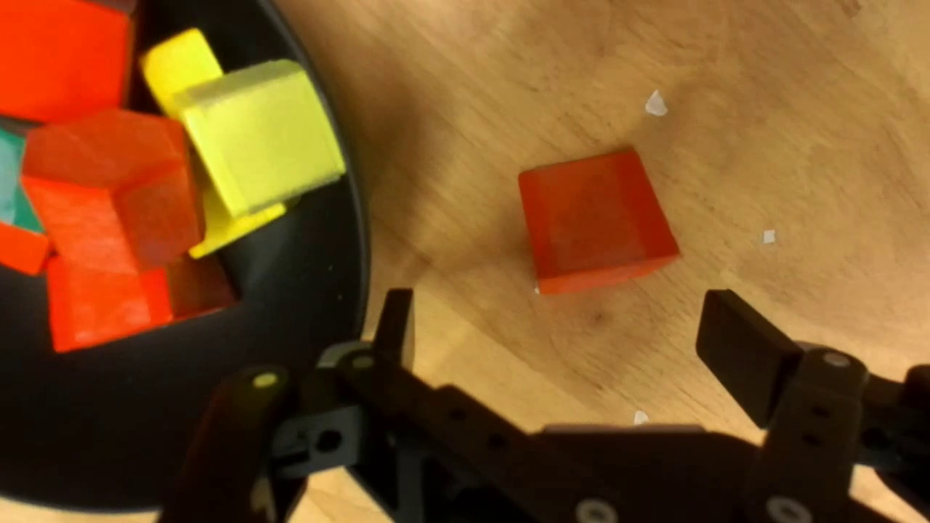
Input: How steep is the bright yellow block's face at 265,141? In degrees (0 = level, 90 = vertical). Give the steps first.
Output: Normal (right, down, forward): (0.21, 0.31, -0.93)
Up: (-0.04, 0.37, -0.93)
Result: 15 degrees
